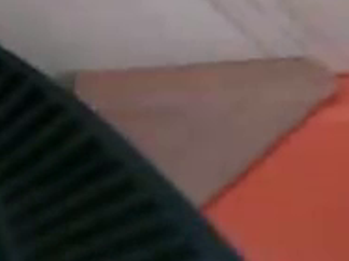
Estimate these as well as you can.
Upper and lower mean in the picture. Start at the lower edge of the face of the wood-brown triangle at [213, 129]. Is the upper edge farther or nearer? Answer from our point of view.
Nearer.

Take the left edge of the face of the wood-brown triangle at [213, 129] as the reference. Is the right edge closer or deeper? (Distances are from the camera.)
Deeper.

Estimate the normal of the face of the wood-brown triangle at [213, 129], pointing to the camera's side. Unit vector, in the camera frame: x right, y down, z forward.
x=0.20, y=0.62, z=-0.76

